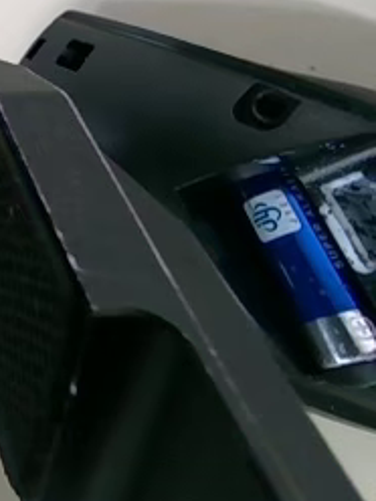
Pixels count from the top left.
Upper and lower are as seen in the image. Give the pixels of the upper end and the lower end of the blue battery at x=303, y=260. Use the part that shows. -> x=260, y=165 and x=352, y=366
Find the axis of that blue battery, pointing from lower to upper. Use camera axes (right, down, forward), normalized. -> [-0.28, -0.95, 0.14]
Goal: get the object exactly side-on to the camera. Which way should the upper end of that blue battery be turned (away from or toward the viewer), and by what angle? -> turn it 6° toward the viewer
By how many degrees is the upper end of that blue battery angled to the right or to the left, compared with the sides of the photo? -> 24° to the left
